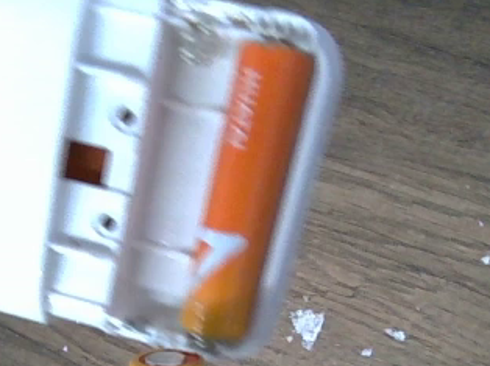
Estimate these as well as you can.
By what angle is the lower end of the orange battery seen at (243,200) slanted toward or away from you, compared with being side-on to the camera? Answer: away by 3 degrees
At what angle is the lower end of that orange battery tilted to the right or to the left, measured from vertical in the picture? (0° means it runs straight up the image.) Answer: left by 13 degrees
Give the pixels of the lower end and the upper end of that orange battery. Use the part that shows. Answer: (211,339) and (279,44)
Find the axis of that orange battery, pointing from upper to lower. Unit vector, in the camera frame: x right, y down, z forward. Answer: (-0.22, 0.98, 0.02)
